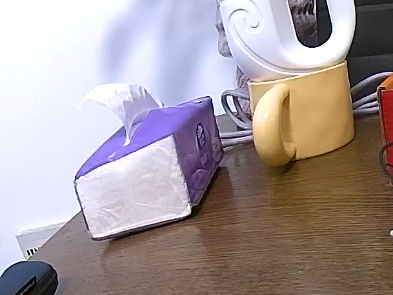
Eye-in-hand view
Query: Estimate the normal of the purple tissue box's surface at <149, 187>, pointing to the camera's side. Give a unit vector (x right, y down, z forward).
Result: x=-0.24, y=0.28, z=-0.93
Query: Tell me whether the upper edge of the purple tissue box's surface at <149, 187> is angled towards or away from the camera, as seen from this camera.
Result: Towards.
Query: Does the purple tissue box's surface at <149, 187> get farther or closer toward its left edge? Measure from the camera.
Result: Farther.
